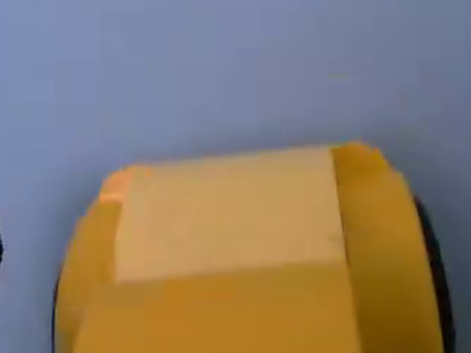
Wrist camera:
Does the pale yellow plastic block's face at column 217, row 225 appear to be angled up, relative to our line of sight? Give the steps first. Normal (right, down, forward): x=-0.14, y=-0.55, z=-0.82
Result: Yes
